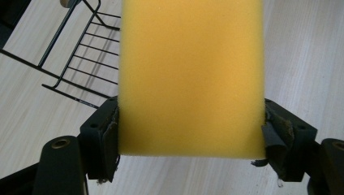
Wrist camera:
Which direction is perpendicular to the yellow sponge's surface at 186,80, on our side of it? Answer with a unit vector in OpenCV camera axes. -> x=-0.04, y=-0.05, z=-1.00
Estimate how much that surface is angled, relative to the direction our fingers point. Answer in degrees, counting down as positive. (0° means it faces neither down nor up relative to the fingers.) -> -20
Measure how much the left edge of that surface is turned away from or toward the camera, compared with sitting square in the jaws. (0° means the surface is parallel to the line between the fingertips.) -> 2° away from the camera.
